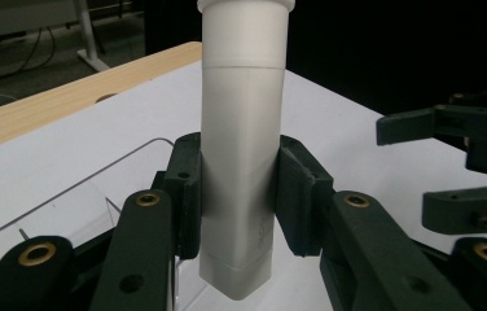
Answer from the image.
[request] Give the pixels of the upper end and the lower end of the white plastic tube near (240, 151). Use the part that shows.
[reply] (249, 0) and (230, 298)
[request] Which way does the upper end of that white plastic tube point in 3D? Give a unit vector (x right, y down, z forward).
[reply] (0.06, -0.99, -0.10)
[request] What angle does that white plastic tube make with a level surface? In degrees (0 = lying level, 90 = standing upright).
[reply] 50 deg.
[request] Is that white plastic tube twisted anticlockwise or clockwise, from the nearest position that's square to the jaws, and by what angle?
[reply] Clockwise by 3 deg.
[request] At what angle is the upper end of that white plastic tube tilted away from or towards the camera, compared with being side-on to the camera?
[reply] Towards by 6 deg.
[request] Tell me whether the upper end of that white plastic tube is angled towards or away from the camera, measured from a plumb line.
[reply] Away.
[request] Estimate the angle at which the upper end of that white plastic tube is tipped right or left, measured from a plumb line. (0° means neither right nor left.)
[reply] Left by 12 deg.
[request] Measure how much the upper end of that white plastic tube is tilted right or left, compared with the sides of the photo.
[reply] Right by 4 deg.
